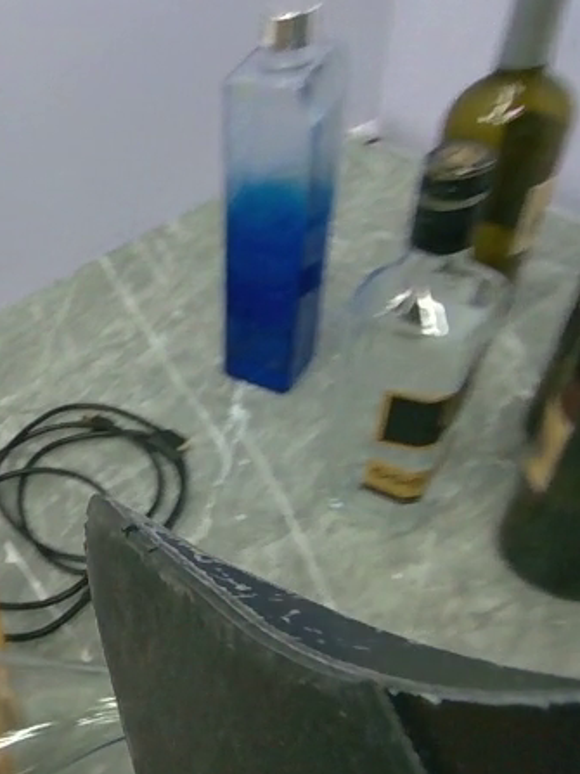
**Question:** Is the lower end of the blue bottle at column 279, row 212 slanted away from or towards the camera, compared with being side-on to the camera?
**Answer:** Away from the camera

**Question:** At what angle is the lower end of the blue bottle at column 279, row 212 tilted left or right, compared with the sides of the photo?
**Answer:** Left by 3°

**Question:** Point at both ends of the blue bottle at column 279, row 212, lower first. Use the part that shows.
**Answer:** column 270, row 391 and column 288, row 11

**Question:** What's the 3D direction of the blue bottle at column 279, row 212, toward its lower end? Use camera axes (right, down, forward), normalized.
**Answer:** [-0.04, 0.71, 0.70]

